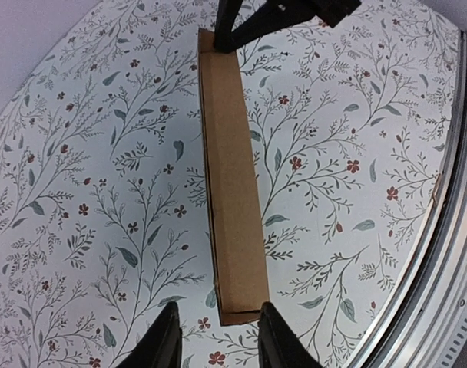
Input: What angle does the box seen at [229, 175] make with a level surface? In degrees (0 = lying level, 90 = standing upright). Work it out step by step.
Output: Ends: lower [244, 323]; upper [212, 28]
Axis, upper to lower (right, down, forward): (0.11, 0.97, -0.23)
Up: (-0.06, -0.25, -0.97)
Result: 2°.
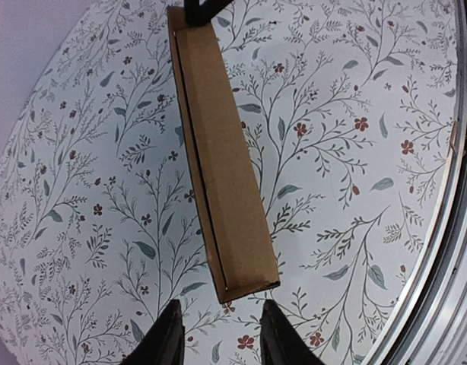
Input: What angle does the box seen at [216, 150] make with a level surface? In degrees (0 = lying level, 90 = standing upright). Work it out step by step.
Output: Ends: upper [180, 4]; lower [252, 296]
Axis, lower to upper (right, down, forward): (-0.24, -0.94, 0.24)
Up: (-0.19, -0.19, -0.96)
Result: 0°.
